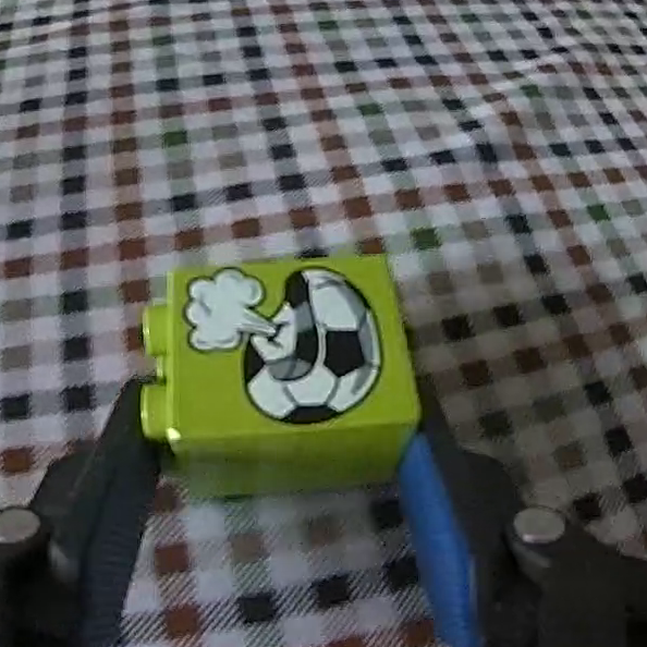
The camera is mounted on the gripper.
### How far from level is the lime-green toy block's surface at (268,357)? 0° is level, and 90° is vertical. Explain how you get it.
Normal (right, down, forward): x=0.06, y=-0.50, z=-0.86
Up: x=0.10, y=-0.52, z=-0.85
Result: 3°.

